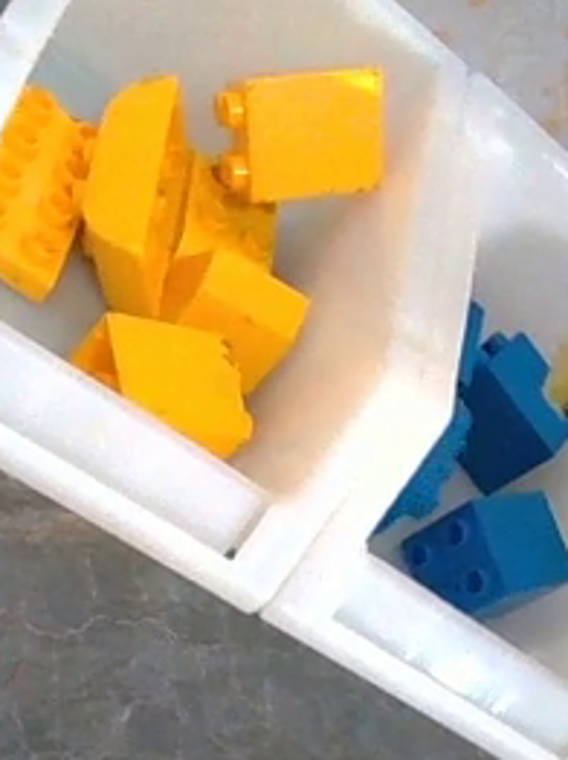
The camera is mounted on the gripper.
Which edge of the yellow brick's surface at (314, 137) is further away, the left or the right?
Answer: the right edge
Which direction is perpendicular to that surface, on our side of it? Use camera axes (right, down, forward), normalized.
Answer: [0.12, 0.25, -0.96]
